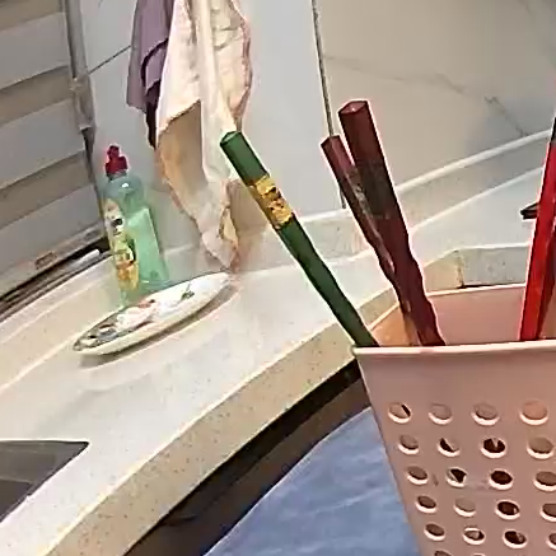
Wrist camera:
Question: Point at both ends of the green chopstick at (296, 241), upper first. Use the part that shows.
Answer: (228, 133) and (370, 350)

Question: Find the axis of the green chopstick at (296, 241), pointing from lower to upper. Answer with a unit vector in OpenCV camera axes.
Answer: x=-0.57, y=-0.75, z=-0.33

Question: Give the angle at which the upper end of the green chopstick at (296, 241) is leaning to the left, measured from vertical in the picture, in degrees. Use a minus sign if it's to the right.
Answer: 33

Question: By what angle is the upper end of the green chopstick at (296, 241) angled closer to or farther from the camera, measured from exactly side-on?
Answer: Closer by 18 deg.

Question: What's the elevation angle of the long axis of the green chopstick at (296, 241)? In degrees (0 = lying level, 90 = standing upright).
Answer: 70 deg.

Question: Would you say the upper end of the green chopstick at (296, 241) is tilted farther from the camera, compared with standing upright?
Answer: No.

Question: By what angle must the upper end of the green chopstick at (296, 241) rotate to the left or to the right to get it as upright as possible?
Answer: Turn it right by 19 deg.

